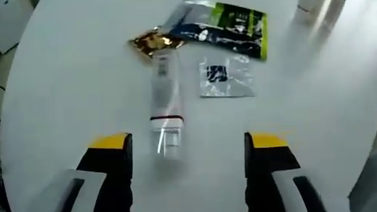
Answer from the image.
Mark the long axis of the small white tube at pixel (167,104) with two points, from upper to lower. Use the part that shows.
(164,49) and (171,158)
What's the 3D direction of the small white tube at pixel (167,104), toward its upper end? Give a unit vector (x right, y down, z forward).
(-0.12, -0.91, 0.41)
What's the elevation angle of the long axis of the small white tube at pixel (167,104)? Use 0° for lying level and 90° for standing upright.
2°
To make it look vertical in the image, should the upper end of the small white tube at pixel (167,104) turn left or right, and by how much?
turn it right by 4°
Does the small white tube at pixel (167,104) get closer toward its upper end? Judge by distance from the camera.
no
